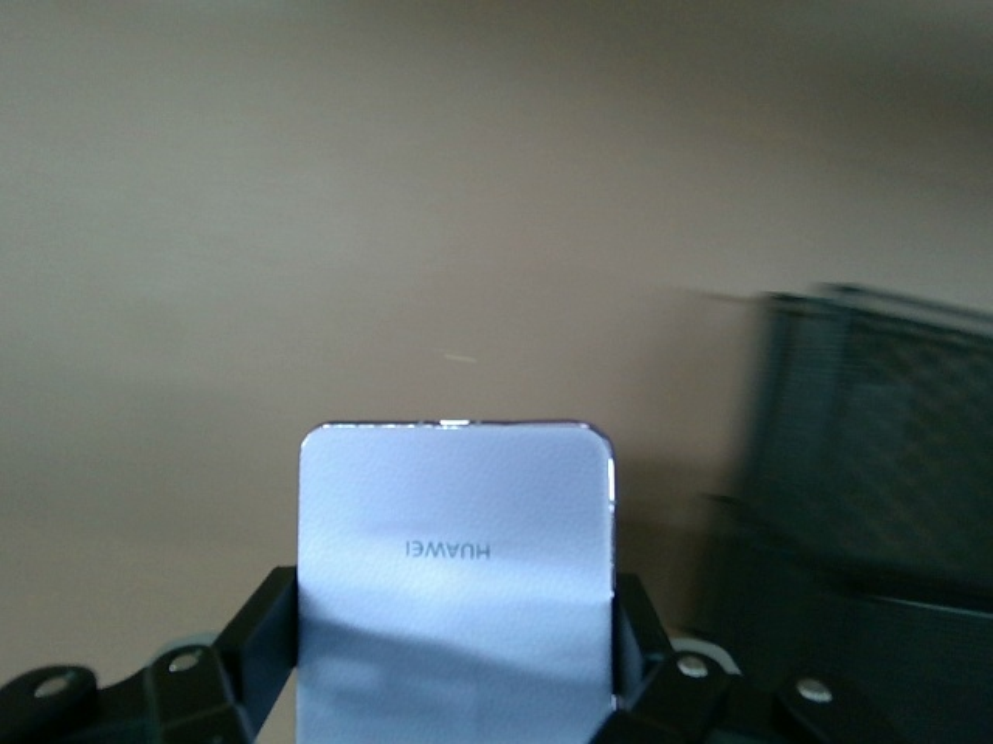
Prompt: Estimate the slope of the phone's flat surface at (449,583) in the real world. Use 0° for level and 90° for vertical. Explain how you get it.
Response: Normal (right, down, forward): [-0.08, -0.04, -1.00]
Up: [0.05, 0.05, -1.00]
Result: 9°

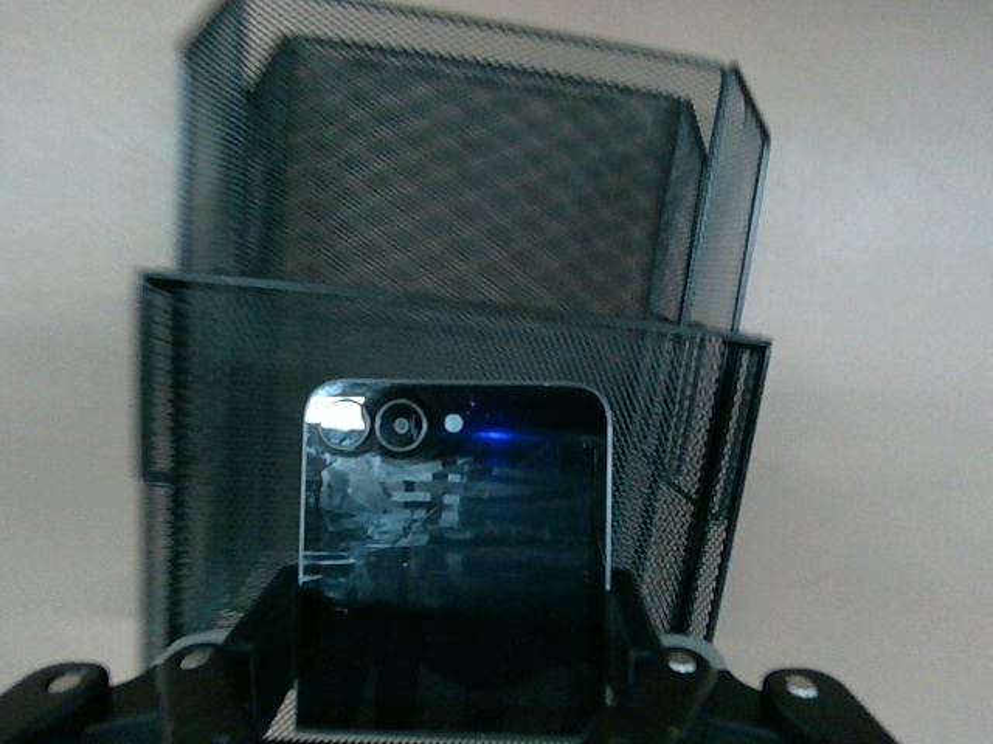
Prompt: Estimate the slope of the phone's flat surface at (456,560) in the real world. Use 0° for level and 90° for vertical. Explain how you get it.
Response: Normal (right, down, forward): [0.00, -0.12, -0.99]
Up: [0.09, 0.18, -0.98]
Result: 18°

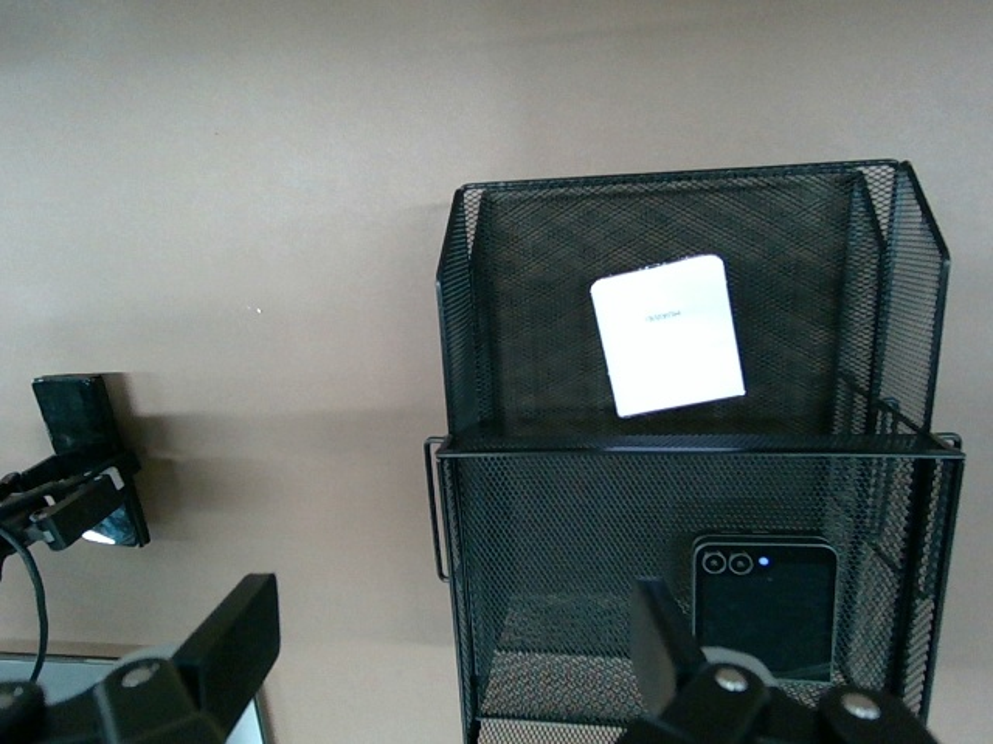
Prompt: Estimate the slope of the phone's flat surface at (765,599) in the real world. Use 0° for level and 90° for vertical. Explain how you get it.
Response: Normal (right, down, forward): [-0.20, 0.20, -0.96]
Up: [-0.16, 0.24, -0.96]
Result: 3°

